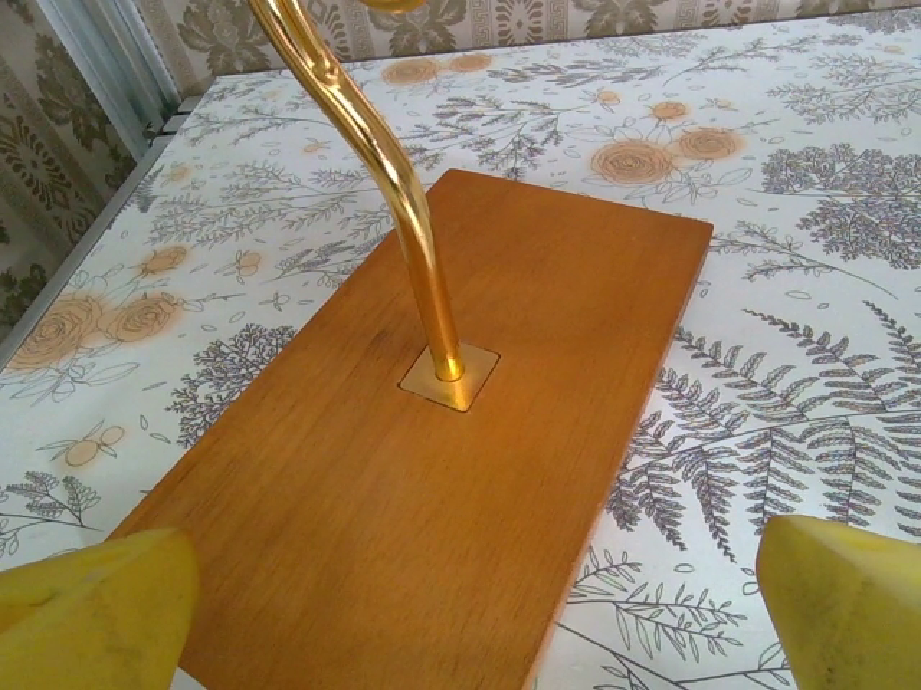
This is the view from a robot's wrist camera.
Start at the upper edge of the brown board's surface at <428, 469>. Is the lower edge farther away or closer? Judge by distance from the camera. closer
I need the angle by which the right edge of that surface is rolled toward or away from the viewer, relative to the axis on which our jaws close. toward the viewer by 5 deg
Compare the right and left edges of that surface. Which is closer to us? the right edge
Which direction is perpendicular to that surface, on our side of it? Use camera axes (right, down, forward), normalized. x=-0.11, y=-0.65, z=-0.75
